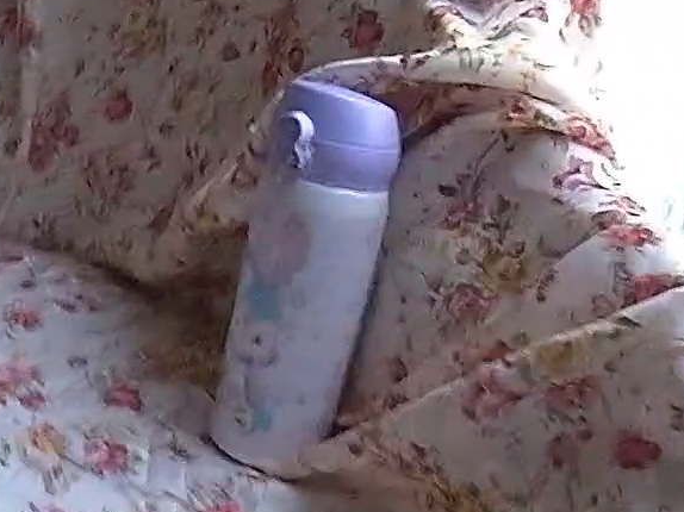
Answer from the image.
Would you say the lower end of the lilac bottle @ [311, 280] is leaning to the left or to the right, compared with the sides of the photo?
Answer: left
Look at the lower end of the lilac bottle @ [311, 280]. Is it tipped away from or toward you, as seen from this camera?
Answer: away
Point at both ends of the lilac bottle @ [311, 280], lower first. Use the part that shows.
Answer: [261, 472] and [354, 88]
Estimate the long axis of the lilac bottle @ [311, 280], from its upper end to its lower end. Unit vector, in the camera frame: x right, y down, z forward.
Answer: x=-0.25, y=0.93, z=0.28
